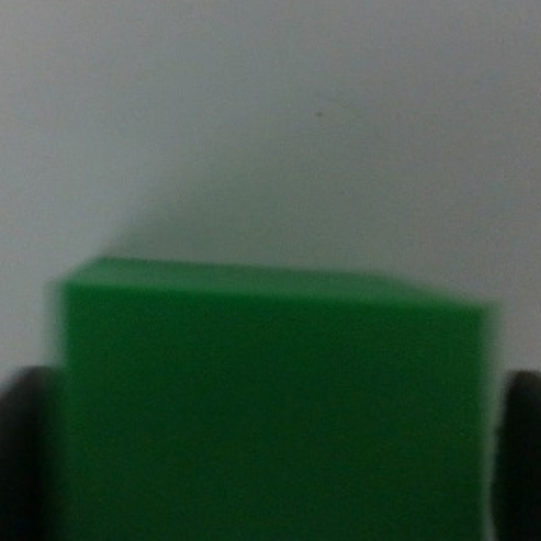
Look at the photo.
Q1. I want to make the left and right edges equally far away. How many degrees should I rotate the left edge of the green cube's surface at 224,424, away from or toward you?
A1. Turn it away from me by 2 degrees.

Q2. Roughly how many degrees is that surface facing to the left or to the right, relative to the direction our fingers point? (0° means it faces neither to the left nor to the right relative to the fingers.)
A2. To the right by 2 degrees.

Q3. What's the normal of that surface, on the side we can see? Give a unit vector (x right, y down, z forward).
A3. (0.08, 0.06, -1.00)

